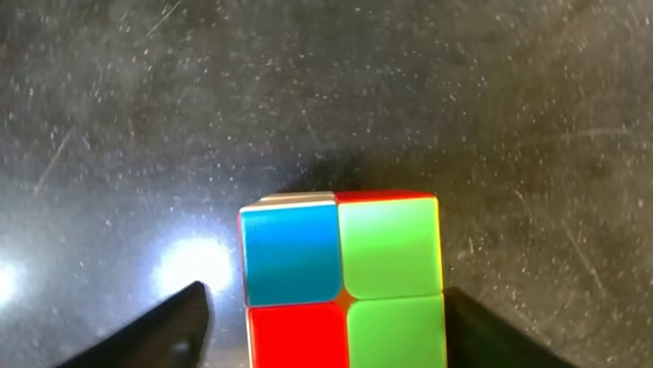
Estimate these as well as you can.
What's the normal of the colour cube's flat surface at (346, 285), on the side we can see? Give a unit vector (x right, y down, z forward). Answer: x=0.00, y=-0.01, z=-1.00
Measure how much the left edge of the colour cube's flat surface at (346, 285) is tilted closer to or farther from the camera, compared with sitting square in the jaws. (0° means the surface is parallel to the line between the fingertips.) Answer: 0°
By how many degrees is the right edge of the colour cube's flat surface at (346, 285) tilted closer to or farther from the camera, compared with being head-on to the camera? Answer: 3° farther from the camera
